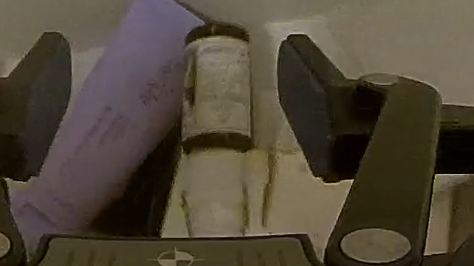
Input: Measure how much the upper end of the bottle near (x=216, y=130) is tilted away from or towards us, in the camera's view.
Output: 26 deg away
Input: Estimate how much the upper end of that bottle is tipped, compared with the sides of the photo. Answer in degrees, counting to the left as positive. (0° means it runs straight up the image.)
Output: -1
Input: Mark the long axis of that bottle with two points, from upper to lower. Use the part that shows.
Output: (x=217, y=24) and (x=213, y=236)
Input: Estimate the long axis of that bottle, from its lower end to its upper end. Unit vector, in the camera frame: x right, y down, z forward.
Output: (-0.01, -0.90, 0.43)
